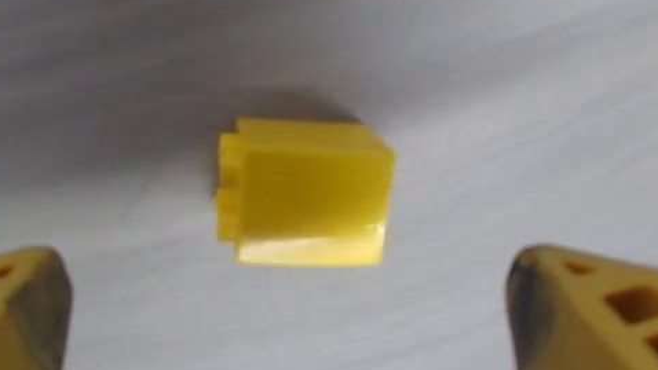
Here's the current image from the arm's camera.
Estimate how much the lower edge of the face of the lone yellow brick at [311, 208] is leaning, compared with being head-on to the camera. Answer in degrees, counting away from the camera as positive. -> 23
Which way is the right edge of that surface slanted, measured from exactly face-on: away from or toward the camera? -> away
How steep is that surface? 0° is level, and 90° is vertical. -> 0 degrees
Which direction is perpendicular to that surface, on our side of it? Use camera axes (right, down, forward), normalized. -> [0.19, 0.34, -0.92]
